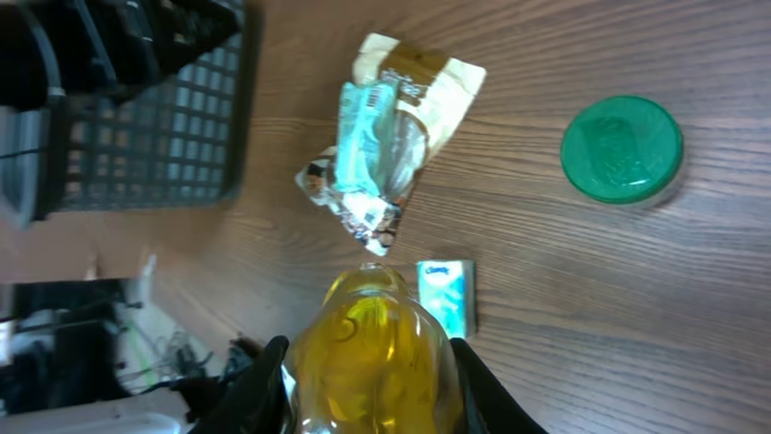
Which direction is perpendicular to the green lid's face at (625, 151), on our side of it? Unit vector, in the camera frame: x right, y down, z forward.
x=-0.64, y=-0.04, z=-0.77
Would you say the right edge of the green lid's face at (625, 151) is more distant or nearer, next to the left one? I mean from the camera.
nearer
